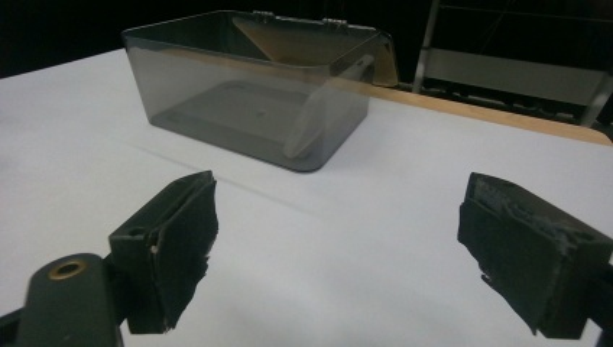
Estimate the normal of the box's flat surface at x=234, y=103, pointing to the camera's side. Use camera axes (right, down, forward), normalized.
[-0.46, 0.51, -0.73]
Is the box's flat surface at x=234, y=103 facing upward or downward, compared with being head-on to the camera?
Down
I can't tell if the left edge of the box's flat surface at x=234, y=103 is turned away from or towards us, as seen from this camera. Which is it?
Away
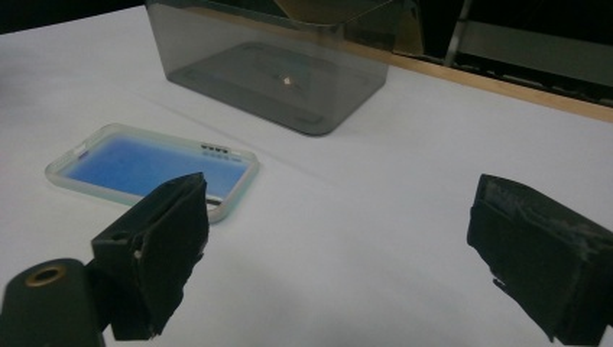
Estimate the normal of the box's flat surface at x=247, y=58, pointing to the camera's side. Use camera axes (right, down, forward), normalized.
[-0.54, 0.53, -0.65]
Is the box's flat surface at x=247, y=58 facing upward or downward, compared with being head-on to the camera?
Down
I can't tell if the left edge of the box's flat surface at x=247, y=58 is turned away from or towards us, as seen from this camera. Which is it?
Away
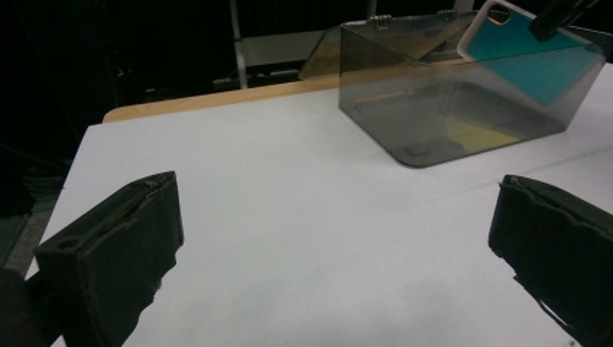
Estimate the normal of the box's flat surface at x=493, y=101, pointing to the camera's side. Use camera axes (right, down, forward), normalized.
[0.35, 0.56, -0.75]
